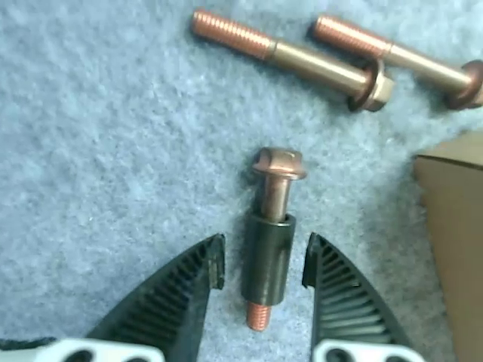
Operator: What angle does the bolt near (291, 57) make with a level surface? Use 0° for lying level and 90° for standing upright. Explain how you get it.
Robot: Ends: right (390, 95); left (192, 18)
Axis, left to right (right, down, forward): (0.94, 0.30, 0.15)
Up: (0.17, 0.21, -0.96)
Result: 4 degrees.
